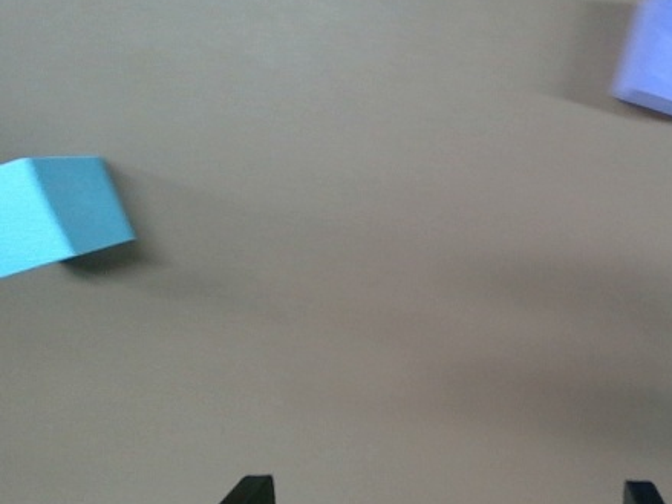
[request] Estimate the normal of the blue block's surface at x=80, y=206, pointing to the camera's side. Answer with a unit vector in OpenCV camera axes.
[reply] (0.91, -0.29, -0.29)
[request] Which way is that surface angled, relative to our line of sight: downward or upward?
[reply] up
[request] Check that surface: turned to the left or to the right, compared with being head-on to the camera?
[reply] right
